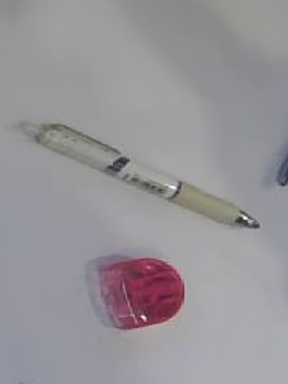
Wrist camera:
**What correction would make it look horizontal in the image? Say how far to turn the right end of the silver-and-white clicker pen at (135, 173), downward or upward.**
turn it 24° up

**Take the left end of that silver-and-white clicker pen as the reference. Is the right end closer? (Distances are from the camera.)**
no

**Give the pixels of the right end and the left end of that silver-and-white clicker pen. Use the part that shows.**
(258, 228) and (25, 123)

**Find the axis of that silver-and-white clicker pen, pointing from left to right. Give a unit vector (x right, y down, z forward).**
(0.82, 0.42, 0.38)

